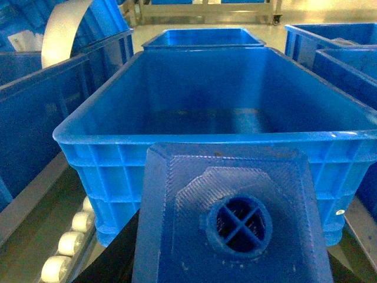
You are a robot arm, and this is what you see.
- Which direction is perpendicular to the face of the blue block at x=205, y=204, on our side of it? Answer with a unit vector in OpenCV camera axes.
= [0.02, -0.26, -0.96]
